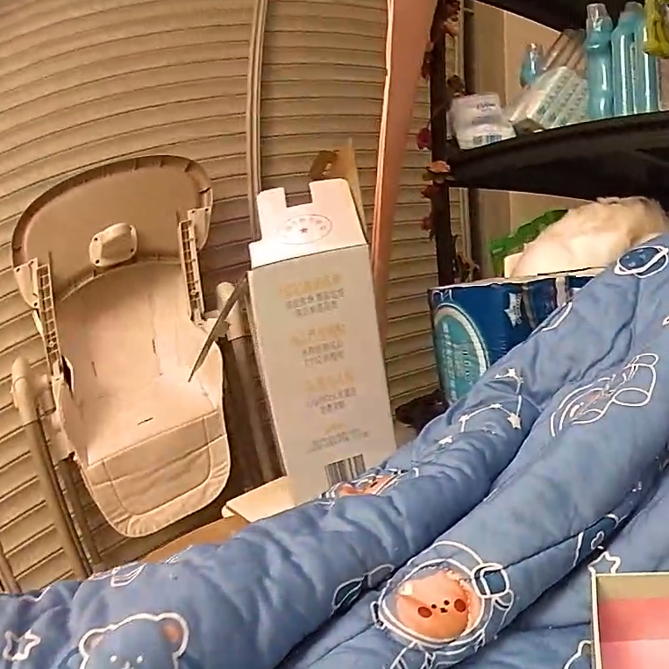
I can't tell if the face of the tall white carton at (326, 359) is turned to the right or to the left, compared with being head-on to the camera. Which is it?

to the right

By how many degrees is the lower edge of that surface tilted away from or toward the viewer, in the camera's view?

away from the viewer by 5°

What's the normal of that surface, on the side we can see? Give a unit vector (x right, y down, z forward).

(0.17, 0.04, -0.98)

